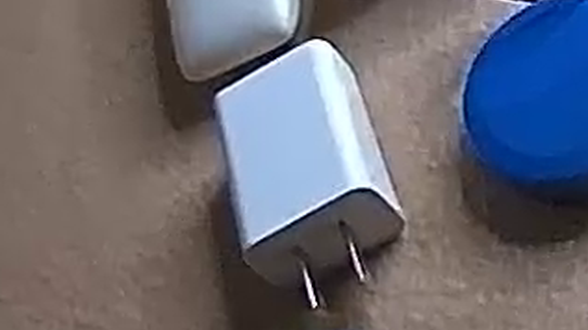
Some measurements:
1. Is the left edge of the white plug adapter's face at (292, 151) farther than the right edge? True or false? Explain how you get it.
Normal (right, down, forward): (-0.48, -0.47, -0.74)
Result: true
